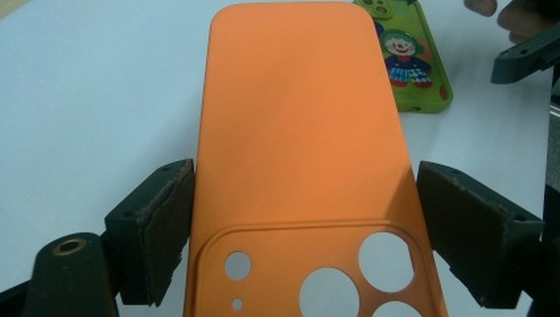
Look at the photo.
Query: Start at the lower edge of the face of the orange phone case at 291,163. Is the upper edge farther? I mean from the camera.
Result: Yes
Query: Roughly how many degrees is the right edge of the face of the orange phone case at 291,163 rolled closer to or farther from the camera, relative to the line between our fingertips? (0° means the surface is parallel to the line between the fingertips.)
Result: Closer by 1°
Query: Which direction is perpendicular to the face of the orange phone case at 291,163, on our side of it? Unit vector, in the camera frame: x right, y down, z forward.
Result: [-0.01, -0.43, -0.90]
